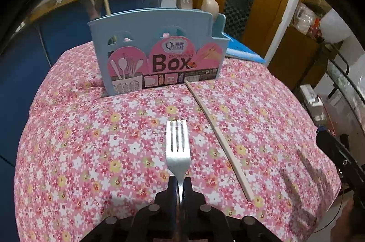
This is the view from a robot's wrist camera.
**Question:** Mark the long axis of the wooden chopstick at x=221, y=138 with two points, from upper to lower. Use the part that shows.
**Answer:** x=185, y=80 and x=252, y=200

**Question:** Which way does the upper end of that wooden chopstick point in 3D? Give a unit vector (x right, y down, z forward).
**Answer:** [-0.37, -0.76, 0.53]

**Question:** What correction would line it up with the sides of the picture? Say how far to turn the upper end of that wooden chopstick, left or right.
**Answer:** turn it right by 29°

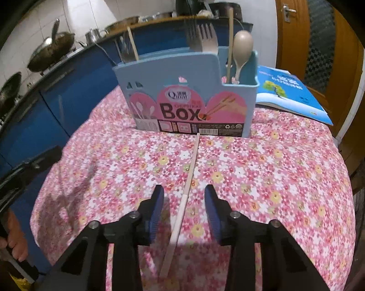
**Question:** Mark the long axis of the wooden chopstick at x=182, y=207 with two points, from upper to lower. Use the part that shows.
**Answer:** x=199, y=133 and x=162, y=278

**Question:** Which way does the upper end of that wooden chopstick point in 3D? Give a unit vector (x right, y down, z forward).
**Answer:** [0.23, -0.76, 0.61]

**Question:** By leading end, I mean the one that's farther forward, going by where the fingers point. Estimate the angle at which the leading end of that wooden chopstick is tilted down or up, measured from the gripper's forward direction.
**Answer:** up by 40°

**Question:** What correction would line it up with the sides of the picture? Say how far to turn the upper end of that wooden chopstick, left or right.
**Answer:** turn it left by 14°

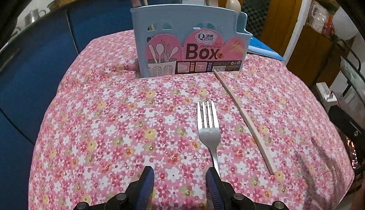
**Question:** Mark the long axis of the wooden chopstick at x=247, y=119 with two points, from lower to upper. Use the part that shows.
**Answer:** x=274, y=173 and x=213, y=69

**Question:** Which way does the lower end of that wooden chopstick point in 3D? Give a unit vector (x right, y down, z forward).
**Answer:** [0.27, 0.71, -0.65]

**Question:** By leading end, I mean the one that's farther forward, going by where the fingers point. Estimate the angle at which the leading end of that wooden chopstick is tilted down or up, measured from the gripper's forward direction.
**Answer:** up by 44°

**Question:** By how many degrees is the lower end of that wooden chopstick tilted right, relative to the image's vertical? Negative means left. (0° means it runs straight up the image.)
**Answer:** 30

